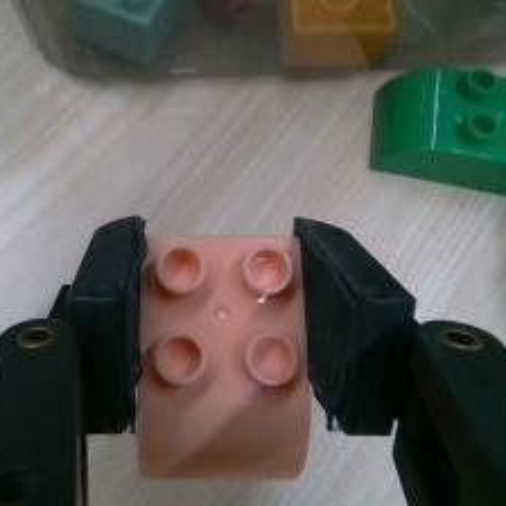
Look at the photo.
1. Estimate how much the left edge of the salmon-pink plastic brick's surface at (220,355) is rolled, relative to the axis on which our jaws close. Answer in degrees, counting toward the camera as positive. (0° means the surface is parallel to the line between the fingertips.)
2
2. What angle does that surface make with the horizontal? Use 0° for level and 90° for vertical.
3 degrees.
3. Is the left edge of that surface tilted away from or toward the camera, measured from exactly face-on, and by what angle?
7 degrees toward the camera.
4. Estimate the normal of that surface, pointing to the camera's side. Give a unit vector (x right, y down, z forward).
(0.18, -0.26, -0.95)
